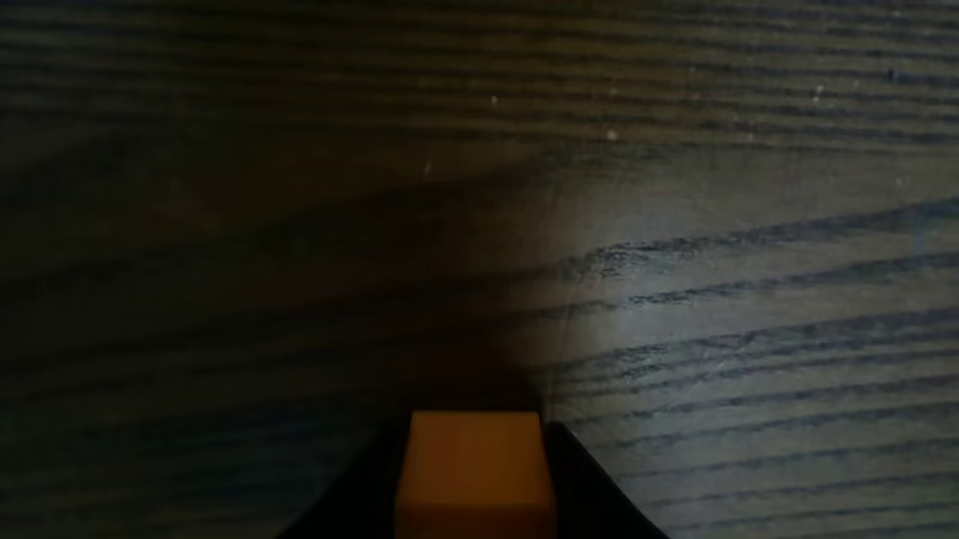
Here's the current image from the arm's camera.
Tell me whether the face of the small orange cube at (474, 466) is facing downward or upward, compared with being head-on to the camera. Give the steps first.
Normal (right, down, forward): [-0.01, -0.92, -0.39]
Result: Upward
